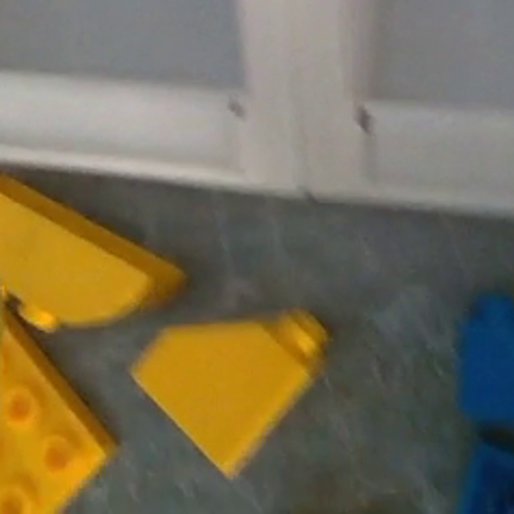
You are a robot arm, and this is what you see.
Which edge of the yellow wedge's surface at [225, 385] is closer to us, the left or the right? The right edge
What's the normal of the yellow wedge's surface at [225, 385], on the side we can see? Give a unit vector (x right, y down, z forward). [-0.23, 0.01, -0.97]
